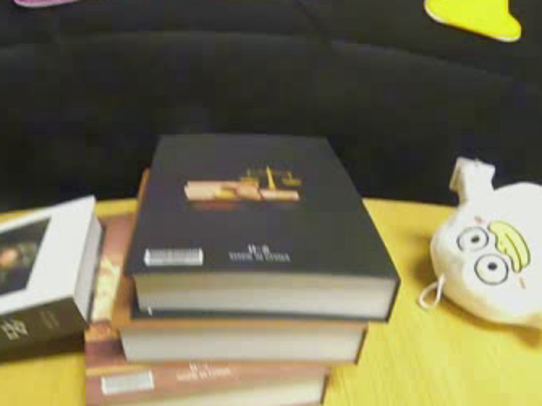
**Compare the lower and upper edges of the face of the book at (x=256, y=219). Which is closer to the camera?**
lower

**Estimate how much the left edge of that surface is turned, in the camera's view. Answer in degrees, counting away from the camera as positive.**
-4

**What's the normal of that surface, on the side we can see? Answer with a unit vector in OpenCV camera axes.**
(0.05, -0.89, -0.46)

